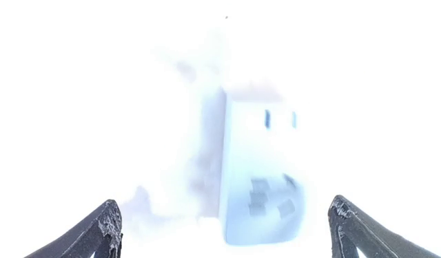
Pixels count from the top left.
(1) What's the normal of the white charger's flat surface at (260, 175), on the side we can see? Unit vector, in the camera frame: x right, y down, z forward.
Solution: x=0.10, y=0.10, z=-0.99
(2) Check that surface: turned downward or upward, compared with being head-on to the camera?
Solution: downward
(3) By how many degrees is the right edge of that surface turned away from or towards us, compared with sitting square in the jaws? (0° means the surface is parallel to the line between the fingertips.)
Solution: 6 degrees away from us
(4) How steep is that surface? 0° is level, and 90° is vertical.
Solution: 1 degree
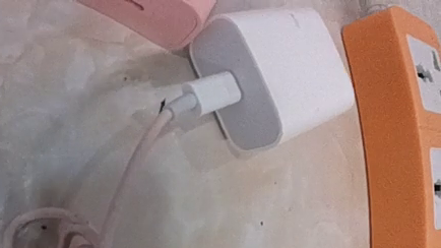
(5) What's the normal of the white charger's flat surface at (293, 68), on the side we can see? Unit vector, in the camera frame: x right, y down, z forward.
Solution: x=0.49, y=-0.21, z=-0.85
